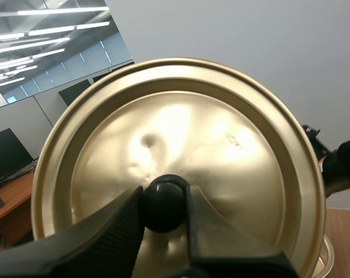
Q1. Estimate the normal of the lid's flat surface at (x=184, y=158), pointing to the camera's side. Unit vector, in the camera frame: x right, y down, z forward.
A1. [-0.15, -0.17, -0.97]

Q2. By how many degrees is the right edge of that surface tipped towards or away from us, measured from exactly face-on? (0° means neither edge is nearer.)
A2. 6 deg towards

